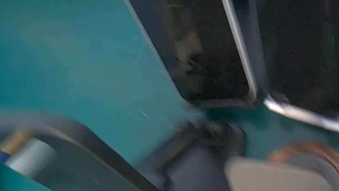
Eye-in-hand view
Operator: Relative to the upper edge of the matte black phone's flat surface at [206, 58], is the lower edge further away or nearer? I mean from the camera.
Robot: further away
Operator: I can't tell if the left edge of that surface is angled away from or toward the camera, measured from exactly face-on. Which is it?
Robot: away
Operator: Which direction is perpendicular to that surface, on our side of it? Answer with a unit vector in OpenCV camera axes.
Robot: [-0.37, 0.64, -0.68]
